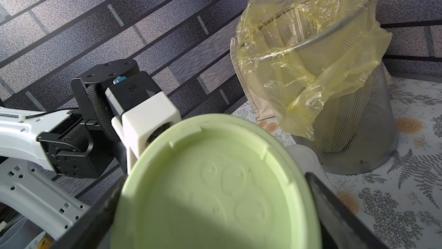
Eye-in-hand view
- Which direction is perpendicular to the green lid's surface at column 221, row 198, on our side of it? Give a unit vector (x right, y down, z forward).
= (-0.06, -0.22, -0.97)
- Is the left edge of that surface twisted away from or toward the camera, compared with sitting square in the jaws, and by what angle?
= away from the camera by 5 degrees
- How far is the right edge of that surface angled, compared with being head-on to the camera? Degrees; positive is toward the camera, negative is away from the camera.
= 4
